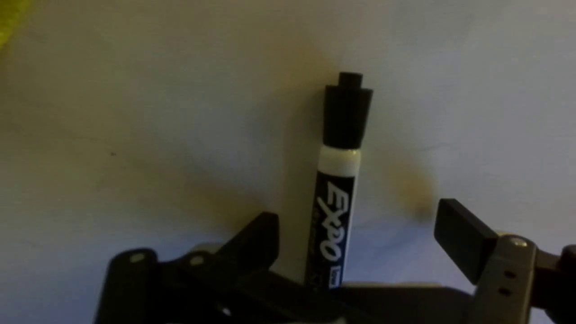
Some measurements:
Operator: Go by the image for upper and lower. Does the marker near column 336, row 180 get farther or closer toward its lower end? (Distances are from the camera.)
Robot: Farther
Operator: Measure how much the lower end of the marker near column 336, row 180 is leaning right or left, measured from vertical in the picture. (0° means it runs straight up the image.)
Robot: 8 degrees left
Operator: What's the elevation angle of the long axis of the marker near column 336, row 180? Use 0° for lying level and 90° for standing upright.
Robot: 2 degrees
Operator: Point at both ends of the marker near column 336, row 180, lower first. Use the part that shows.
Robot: column 321, row 290 and column 351, row 72
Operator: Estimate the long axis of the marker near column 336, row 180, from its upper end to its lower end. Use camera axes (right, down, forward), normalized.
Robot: x=-0.09, y=0.97, z=0.24
